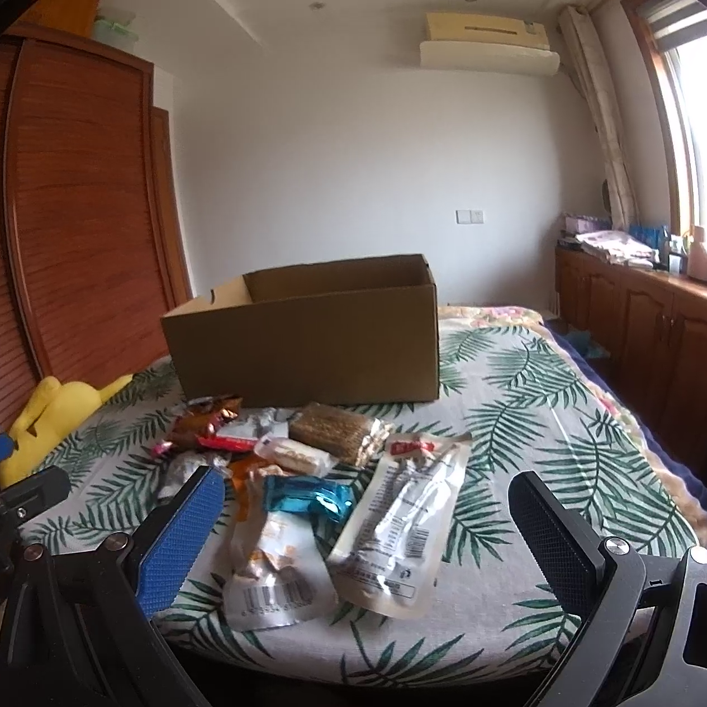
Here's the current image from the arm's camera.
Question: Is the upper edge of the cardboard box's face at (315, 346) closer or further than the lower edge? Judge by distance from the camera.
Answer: Closer.

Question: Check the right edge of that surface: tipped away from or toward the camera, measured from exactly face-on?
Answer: Toward the camera.

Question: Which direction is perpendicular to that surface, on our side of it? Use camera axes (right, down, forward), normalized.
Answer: x=-0.13, y=0.44, z=-0.89

